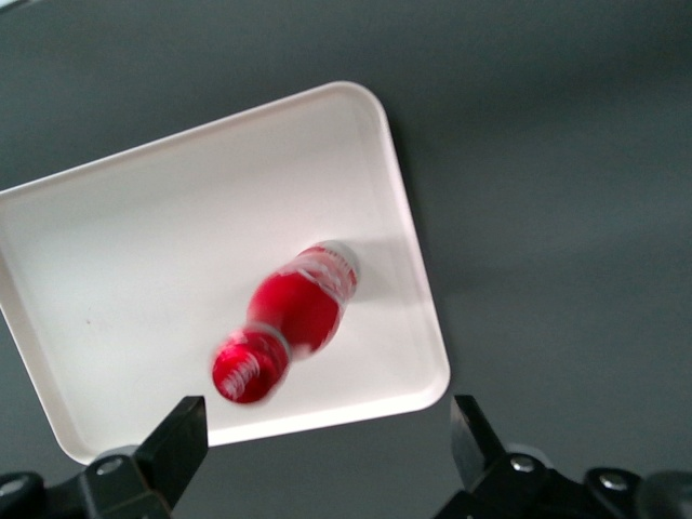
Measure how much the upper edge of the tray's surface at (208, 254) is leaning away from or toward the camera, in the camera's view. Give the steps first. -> Normal (right, down, forward): [-0.12, 0.20, -0.97]
Result: toward by 12 degrees
